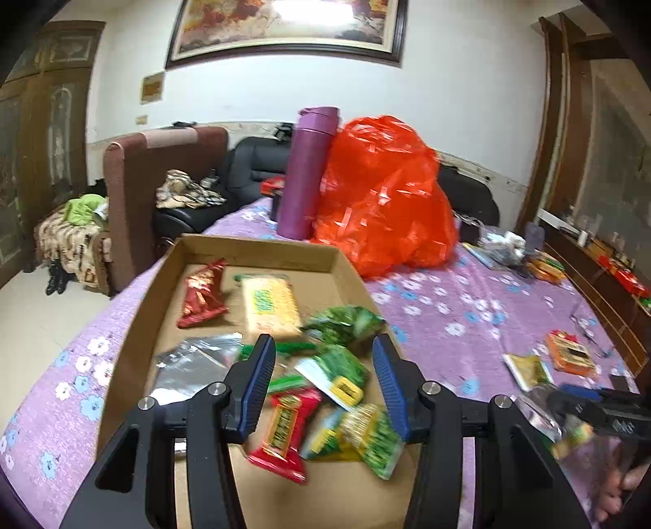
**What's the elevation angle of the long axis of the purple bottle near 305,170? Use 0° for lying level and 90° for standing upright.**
80 degrees.

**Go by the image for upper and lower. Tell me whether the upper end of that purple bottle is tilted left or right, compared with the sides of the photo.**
Right.

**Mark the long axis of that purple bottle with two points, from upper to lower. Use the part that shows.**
322,104 and 290,239

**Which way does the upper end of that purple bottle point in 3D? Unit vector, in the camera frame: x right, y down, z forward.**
(0.23, -0.91, -0.34)

